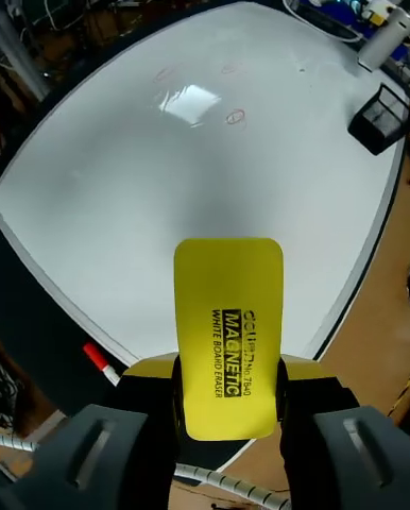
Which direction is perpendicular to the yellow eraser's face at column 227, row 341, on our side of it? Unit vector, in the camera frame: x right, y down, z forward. x=-0.07, y=-0.07, z=-0.99
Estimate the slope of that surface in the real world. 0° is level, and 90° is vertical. 5 deg.
